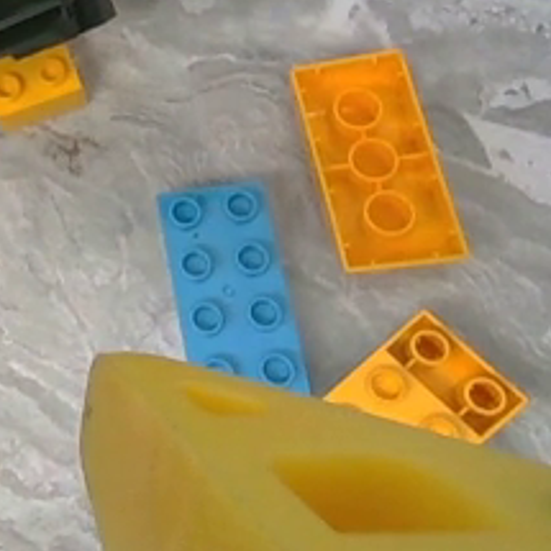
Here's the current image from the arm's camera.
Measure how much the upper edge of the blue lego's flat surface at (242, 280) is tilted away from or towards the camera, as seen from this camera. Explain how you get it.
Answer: Normal (right, down, forward): (-0.02, -0.11, -0.99)
Result: away by 6°
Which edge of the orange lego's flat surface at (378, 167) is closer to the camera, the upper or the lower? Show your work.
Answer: Normal (right, down, forward): (-0.03, -0.16, -0.99)
Result: lower
